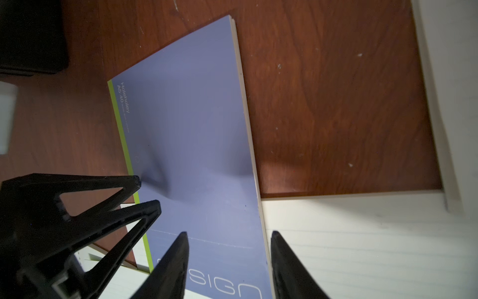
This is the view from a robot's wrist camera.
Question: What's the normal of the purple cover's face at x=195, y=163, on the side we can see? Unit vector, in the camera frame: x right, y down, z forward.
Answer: [-0.37, 0.18, -0.91]

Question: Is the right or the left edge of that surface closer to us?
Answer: right

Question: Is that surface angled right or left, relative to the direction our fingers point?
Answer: left

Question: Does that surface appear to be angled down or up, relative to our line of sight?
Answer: down

